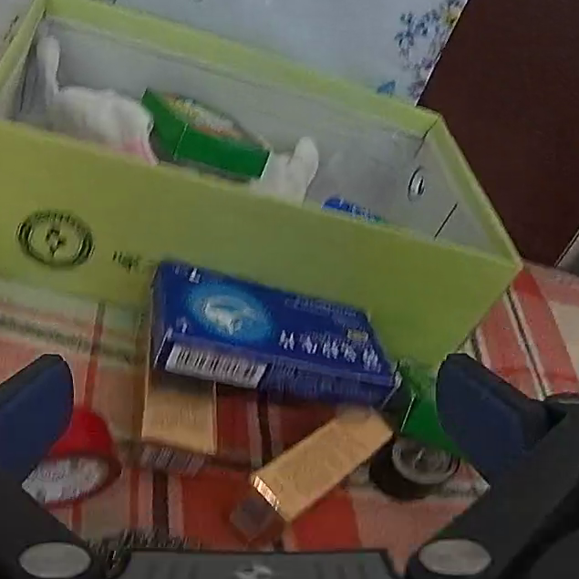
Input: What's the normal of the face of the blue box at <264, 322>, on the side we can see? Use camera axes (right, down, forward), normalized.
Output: x=0.41, y=-0.77, z=-0.49
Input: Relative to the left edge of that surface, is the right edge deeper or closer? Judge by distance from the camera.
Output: Deeper.
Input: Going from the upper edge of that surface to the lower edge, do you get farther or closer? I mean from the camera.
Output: Closer.
